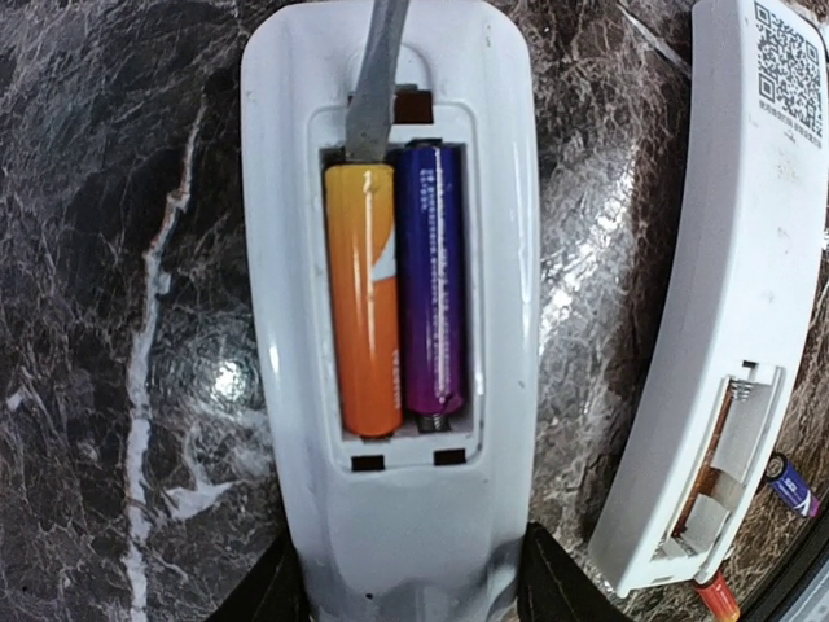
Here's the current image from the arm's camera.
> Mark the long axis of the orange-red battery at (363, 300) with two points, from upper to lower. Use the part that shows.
(357, 164) and (372, 436)
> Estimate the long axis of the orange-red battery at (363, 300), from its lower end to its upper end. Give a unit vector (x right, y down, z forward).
(-0.04, -0.98, -0.18)
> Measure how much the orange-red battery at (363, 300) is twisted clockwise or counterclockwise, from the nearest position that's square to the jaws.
CCW by 1 degree
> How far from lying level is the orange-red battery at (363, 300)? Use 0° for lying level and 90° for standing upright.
1 degree
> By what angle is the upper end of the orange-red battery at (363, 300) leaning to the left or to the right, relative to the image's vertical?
Left by 3 degrees
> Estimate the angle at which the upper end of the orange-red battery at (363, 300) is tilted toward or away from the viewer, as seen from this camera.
Toward by 10 degrees
